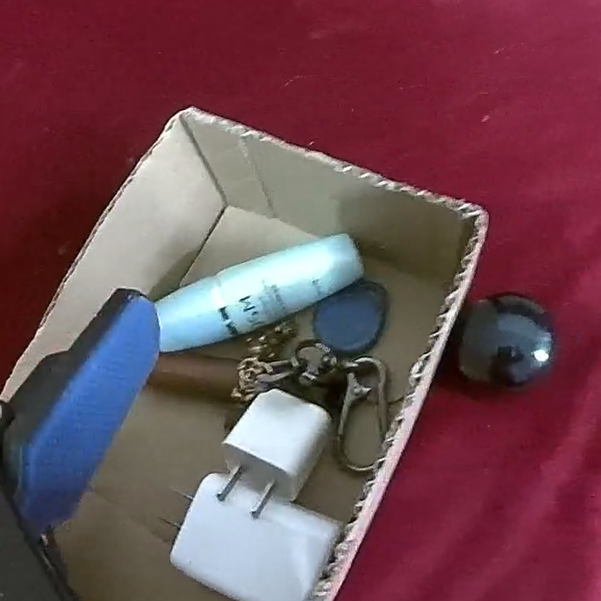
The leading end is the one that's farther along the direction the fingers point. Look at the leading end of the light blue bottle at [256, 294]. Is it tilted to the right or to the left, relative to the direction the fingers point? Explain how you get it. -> Ends: right [358, 251]; left [154, 335]
Axis, left to right (right, down, forward): (0.92, -0.40, 0.01)
Fingers: (0.15, -0.53, 0.83)
Result: To the right
